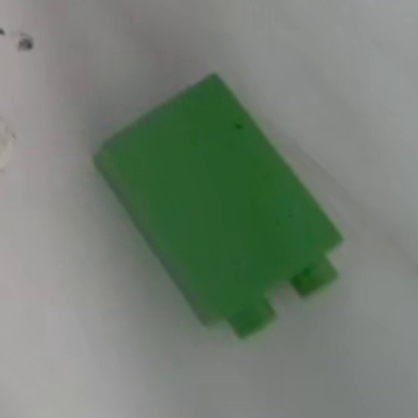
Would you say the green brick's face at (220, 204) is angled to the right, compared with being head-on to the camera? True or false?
true
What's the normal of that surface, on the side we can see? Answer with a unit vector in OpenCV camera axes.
x=0.21, y=-0.20, z=-0.96
